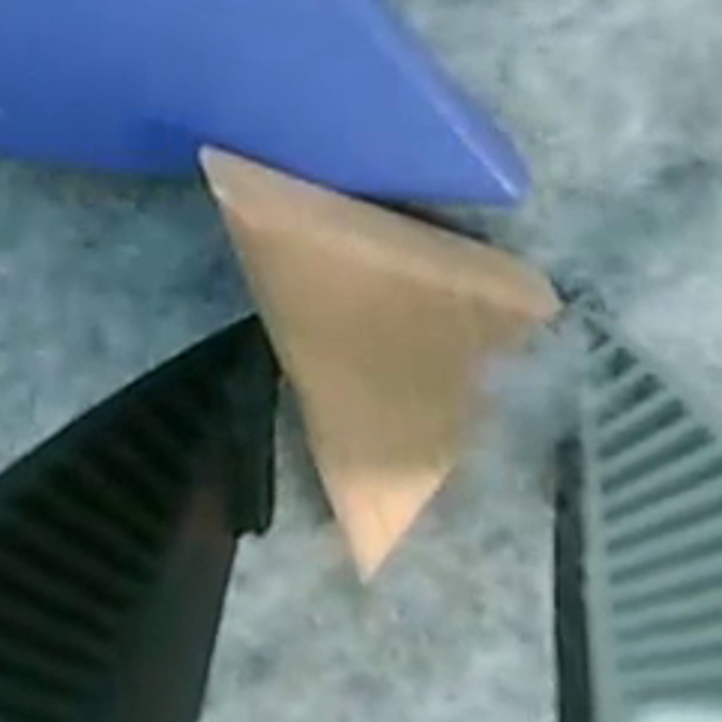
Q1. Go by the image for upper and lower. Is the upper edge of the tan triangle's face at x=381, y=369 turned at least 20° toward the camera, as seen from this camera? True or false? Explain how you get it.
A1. Normal (right, down, forward): [0.13, 0.56, -0.82]
Result: true

